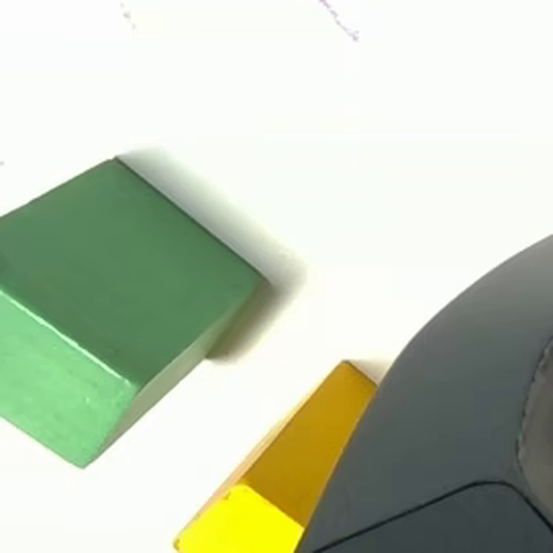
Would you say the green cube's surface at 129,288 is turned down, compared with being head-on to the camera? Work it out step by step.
Normal (right, down, forward): [0.37, -0.51, -0.77]
Result: No.
